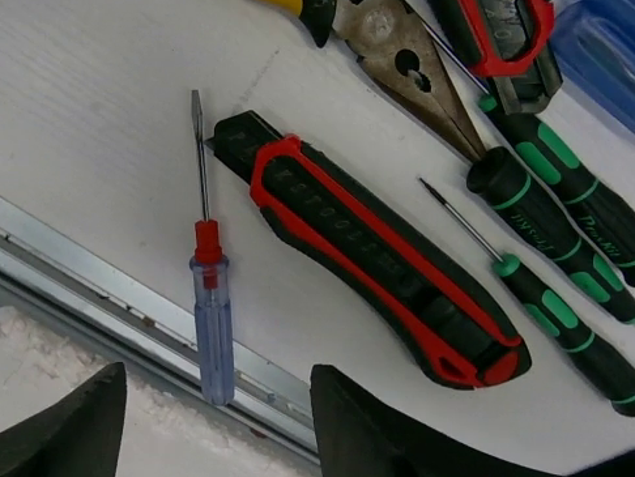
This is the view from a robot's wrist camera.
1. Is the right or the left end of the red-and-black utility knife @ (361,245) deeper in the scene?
right
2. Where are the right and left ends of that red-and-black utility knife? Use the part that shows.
(509,385) and (224,116)
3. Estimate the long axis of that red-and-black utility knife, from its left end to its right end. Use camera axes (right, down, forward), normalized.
(0.70, 0.64, 0.32)
